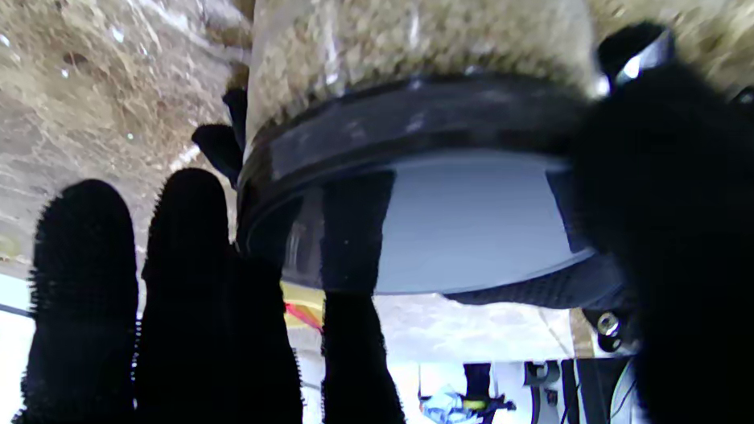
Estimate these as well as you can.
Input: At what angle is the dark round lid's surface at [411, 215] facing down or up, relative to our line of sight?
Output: 58 deg down
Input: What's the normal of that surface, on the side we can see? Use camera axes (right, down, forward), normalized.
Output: x=0.05, y=0.84, z=-0.54
